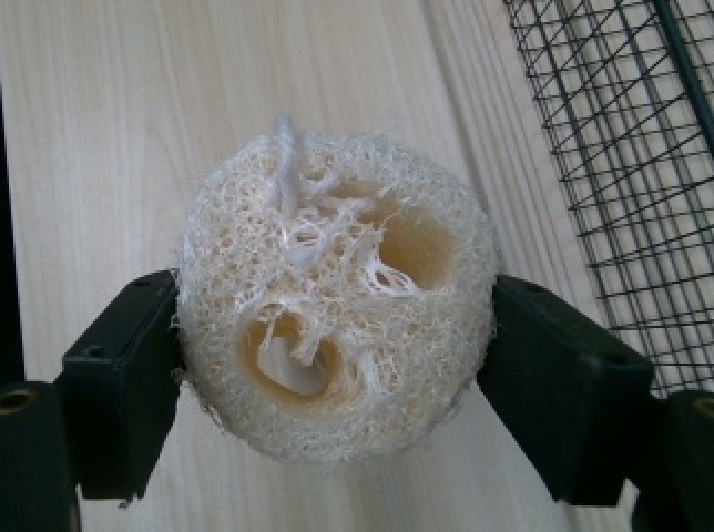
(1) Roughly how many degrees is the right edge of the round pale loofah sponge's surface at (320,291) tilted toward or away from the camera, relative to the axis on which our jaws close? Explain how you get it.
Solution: Normal (right, down, forward): [0.18, 0.02, -0.98]
Line between the fingertips: [0.99, 0.01, 0.16]
Result: 1° away from the camera
